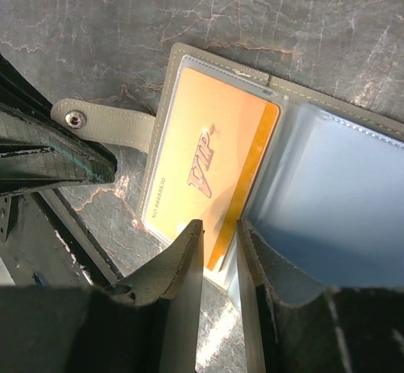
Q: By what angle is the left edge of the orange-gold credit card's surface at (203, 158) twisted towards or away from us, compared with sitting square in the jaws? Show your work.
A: Normal (right, down, forward): [-0.64, 0.13, -0.76]
Line between the fingertips: [1.00, 0.00, -0.07]
Result: away from us by 36°
